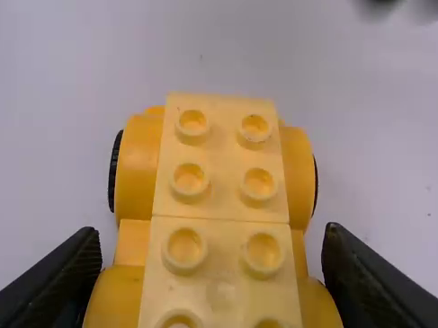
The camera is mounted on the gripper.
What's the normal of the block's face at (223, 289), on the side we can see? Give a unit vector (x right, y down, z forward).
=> (0.04, -0.62, -0.79)
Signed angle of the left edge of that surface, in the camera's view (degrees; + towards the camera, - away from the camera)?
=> 3
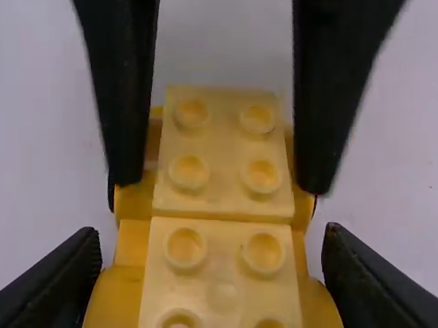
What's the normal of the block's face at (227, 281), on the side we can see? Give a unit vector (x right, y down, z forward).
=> (0.05, -0.46, -0.89)
